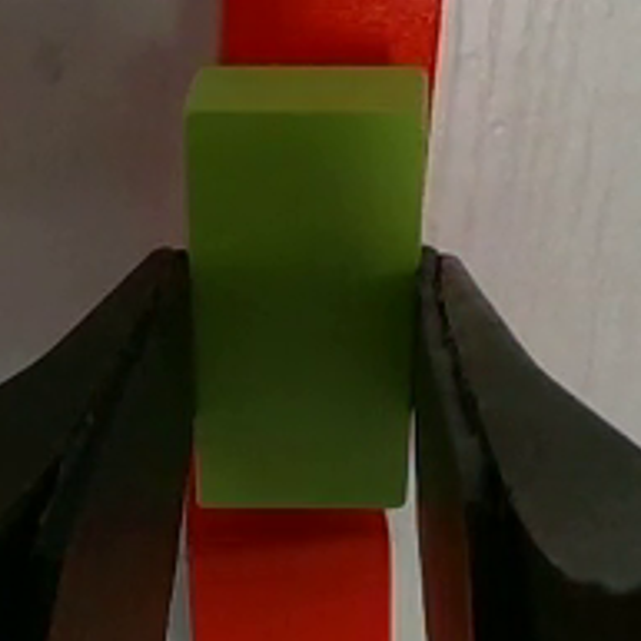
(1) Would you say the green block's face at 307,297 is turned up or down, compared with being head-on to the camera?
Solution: Down.
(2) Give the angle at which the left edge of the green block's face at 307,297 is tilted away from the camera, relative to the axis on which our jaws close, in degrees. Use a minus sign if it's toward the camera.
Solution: -2
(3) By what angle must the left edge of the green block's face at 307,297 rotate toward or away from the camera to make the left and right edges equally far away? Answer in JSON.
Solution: {"turn": "none", "degrees": 0}
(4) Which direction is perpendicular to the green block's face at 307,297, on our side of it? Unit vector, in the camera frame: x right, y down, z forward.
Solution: (0.01, 0.48, -0.88)
